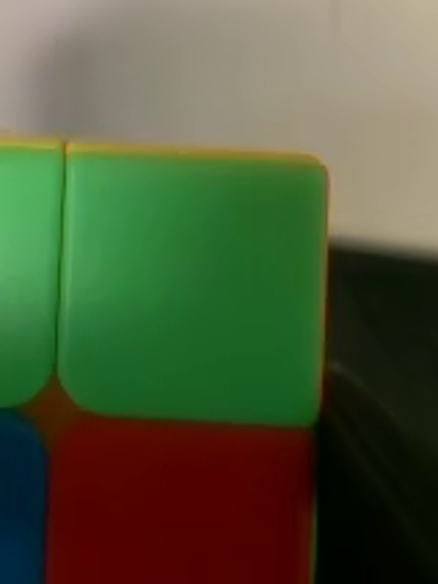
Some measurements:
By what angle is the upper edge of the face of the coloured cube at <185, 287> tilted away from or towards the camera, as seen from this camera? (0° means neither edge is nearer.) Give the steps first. Normal (right, down, forward): x=0.17, y=0.13, z=-0.98
Result: 7 degrees towards.
